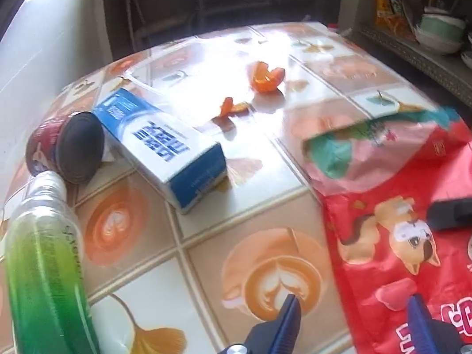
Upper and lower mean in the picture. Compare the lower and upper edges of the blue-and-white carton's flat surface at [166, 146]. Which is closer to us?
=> Lower.
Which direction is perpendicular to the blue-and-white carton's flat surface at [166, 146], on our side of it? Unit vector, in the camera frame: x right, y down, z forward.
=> [-0.16, -0.69, -0.70]
